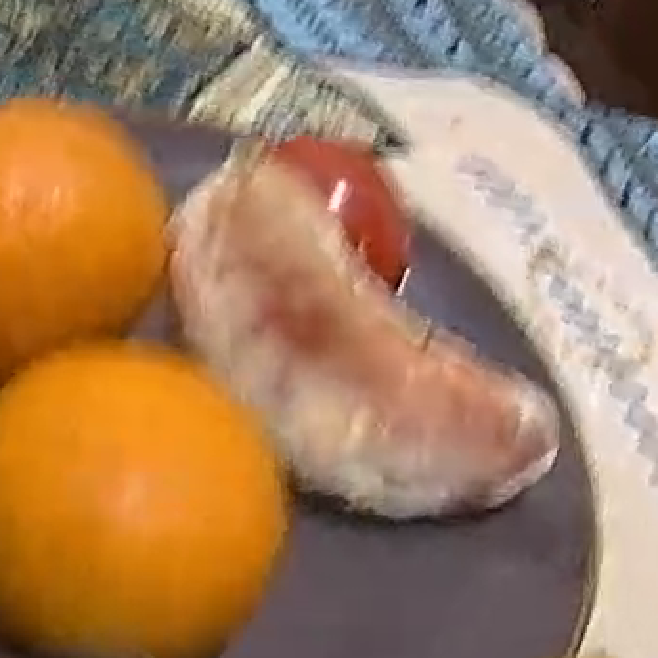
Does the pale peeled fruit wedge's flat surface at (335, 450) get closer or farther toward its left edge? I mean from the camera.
Closer
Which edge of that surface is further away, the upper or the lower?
The lower edge
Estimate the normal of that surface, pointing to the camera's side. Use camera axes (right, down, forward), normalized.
[0.32, 0.11, -0.94]
